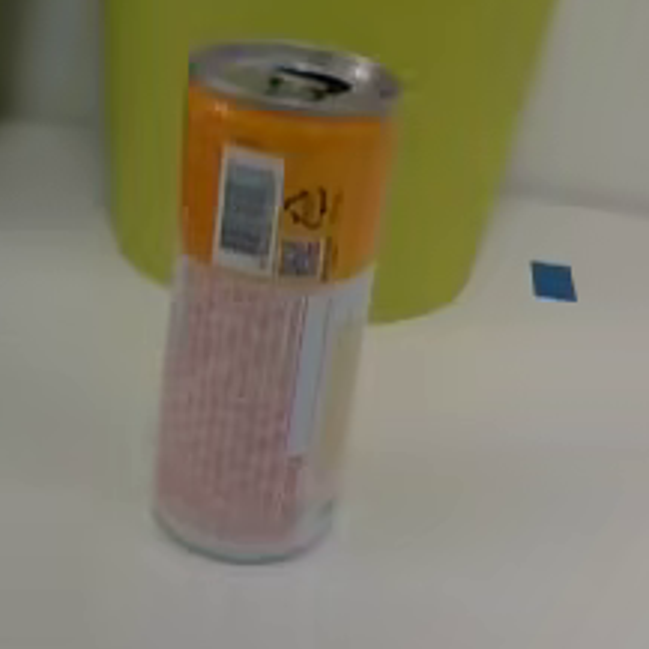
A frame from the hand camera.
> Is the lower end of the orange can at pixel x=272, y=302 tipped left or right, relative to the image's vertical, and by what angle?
7 deg left
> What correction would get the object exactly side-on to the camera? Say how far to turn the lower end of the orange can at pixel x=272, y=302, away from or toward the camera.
turn it 30 deg toward the camera
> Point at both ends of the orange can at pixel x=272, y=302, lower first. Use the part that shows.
x=240, y=560 and x=304, y=45
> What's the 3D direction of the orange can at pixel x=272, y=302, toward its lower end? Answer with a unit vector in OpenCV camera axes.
[-0.13, 0.87, 0.48]
